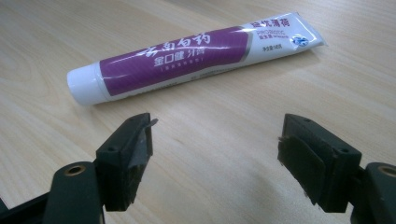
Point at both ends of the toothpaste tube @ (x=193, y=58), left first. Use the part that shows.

(x=71, y=92) and (x=322, y=23)

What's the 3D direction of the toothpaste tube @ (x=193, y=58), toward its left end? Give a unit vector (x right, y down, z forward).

x=-0.94, y=0.30, z=-0.17

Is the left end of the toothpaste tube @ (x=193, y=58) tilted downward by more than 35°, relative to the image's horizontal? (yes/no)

no

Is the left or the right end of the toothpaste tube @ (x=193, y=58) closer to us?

left

